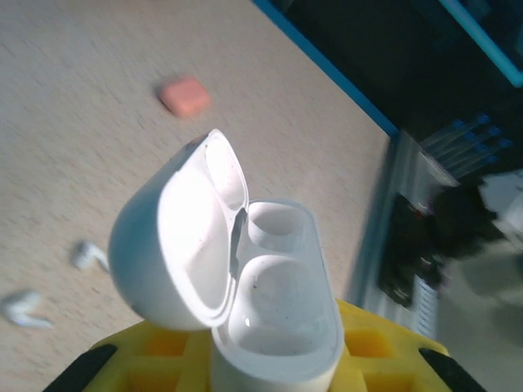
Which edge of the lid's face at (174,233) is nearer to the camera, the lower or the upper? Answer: Lower
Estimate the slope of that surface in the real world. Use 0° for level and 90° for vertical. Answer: 39 degrees
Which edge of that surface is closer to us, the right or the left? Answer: Left
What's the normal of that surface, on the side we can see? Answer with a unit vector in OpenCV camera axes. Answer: x=0.92, y=-0.34, z=-0.20
